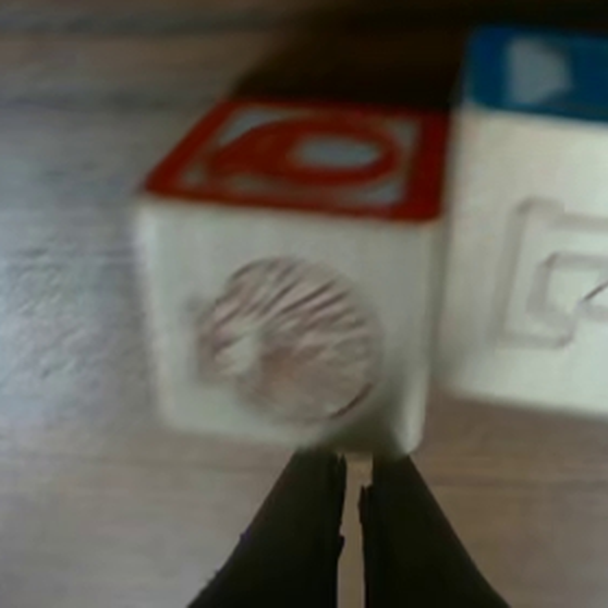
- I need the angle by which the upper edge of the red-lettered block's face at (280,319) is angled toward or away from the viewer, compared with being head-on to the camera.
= Toward by 36°
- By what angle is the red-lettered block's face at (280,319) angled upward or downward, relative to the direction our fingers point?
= Down by 3°
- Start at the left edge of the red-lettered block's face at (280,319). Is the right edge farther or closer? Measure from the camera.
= Closer
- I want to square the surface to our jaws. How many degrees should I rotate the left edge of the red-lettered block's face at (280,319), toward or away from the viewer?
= Turn it toward the viewer by 8°
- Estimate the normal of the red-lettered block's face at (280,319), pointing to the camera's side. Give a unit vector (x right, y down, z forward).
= (-0.20, 0.56, -0.80)
